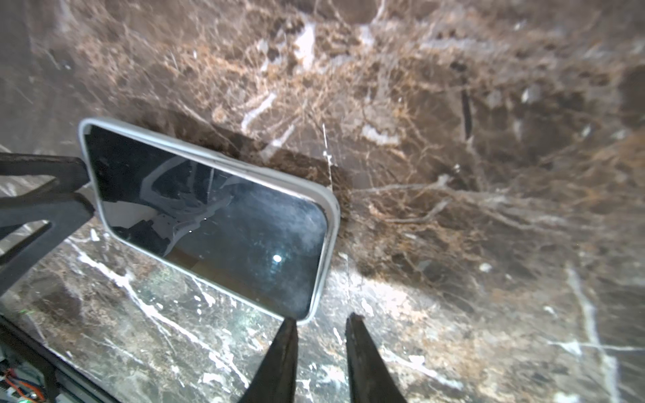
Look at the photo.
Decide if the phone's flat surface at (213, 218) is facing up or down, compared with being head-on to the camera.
Down.
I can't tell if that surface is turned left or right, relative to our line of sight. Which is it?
Left.
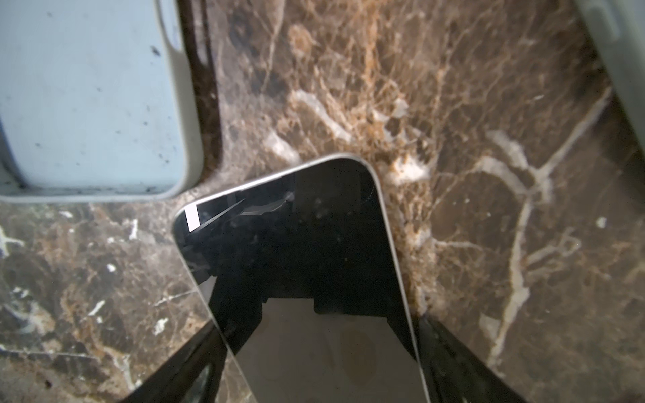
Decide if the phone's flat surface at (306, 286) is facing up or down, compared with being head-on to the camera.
Down.
